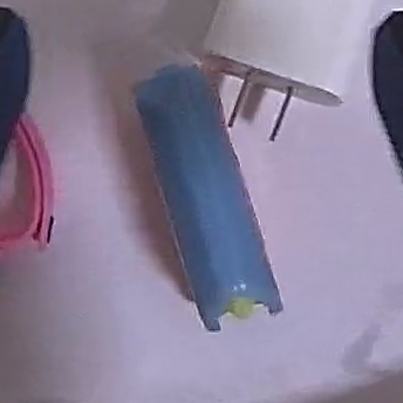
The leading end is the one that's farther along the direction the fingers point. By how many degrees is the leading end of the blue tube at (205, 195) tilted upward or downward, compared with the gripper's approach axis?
Up by 47 degrees
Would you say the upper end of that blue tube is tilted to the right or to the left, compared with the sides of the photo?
Left
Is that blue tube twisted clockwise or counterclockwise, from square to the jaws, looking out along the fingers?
CCW
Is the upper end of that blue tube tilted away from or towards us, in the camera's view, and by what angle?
Towards by 1 degree
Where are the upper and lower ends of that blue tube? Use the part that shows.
(169, 64) and (243, 323)
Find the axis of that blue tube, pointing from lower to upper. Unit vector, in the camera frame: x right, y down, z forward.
[-0.26, -0.97, -0.02]
